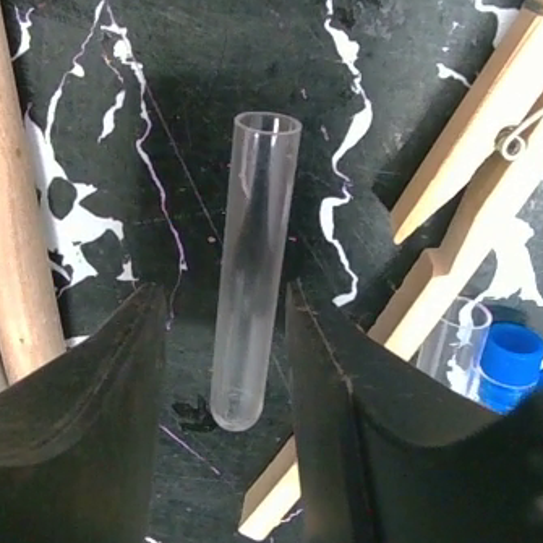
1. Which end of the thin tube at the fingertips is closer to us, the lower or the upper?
The upper end.
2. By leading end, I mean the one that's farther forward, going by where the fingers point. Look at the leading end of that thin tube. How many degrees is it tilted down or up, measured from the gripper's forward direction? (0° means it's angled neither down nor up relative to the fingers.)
Up by 66°.
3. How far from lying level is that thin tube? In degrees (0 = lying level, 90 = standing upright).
2°.
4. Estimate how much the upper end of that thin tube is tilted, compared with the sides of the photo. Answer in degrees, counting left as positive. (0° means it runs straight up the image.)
-6
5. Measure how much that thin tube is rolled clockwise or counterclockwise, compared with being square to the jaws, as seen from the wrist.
Clockwise by 5°.
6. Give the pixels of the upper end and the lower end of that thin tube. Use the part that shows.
[266, 112] and [233, 431]
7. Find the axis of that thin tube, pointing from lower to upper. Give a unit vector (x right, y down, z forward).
(0.10, -0.85, -0.52)
